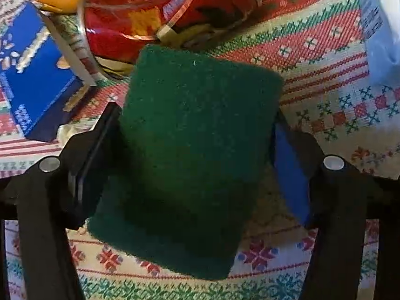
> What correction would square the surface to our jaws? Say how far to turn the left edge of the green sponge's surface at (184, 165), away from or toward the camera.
turn it toward the camera by 7°
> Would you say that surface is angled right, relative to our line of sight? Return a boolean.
false
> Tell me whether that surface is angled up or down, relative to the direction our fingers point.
up
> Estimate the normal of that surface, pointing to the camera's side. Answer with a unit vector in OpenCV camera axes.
(-0.09, -0.03, -1.00)
